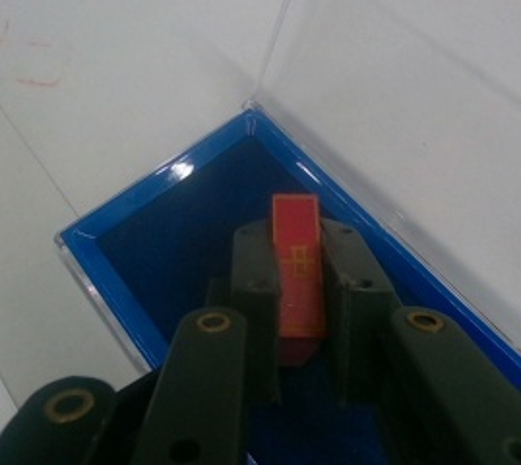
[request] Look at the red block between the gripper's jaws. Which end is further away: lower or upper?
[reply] upper
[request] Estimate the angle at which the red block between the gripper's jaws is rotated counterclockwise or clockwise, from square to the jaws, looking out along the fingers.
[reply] 2° CCW
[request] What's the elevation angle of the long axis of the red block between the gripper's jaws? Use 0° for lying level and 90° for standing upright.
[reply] 1°
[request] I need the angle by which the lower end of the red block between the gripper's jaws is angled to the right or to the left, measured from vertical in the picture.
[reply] 4° right
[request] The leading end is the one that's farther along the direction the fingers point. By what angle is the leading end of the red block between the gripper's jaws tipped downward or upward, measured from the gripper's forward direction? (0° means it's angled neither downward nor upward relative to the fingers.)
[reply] 47° up
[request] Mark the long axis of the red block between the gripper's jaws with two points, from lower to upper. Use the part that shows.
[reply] (x=304, y=365) and (x=293, y=194)
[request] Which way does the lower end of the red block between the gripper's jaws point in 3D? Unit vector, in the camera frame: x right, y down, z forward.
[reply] (0.02, 0.90, -0.43)
